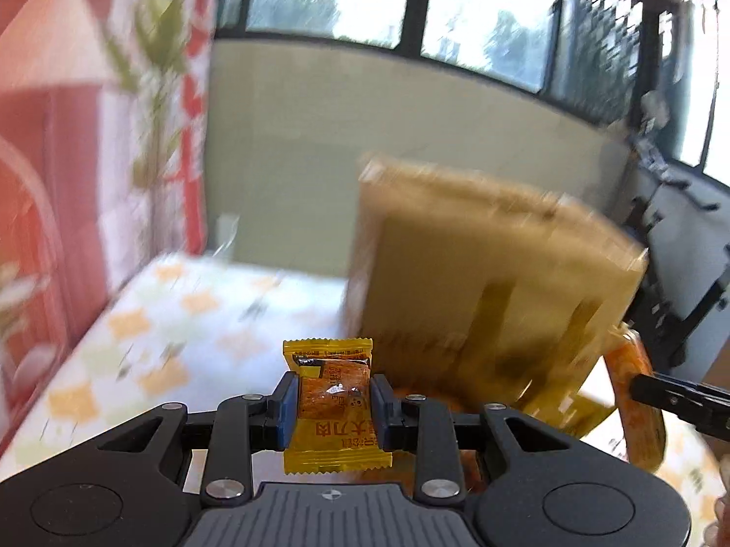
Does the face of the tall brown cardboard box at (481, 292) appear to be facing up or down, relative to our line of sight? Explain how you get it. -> Normal (right, down, forward): (0.03, 0.44, -0.90)
Result: Down
